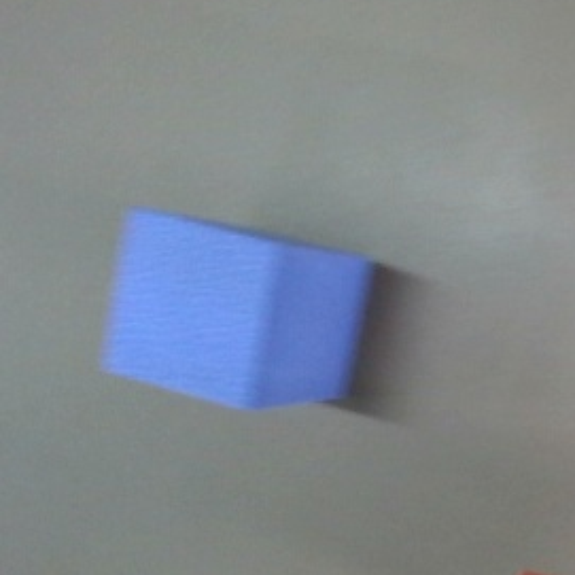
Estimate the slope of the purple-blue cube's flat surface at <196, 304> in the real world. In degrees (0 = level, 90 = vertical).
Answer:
2 degrees
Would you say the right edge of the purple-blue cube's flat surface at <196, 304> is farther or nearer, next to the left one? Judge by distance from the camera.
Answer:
nearer
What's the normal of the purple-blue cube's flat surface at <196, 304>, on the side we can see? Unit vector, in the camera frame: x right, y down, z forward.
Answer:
[-0.55, -0.04, -0.83]
